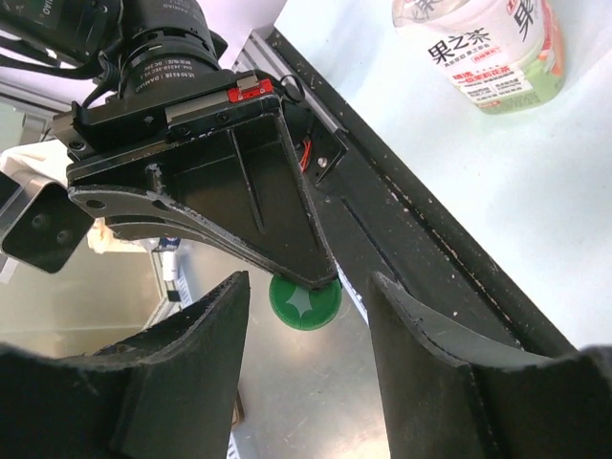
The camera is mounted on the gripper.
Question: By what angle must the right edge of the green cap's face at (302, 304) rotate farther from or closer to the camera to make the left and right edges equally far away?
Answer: turn it farther from the camera by 4°

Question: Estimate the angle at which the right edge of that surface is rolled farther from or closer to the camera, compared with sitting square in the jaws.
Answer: closer by 3°

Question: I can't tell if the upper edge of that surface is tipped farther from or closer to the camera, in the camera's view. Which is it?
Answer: farther

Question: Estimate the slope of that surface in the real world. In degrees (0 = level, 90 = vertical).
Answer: 42°

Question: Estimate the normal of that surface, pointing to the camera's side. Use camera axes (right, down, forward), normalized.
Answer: x=-0.06, y=-0.34, z=-0.94

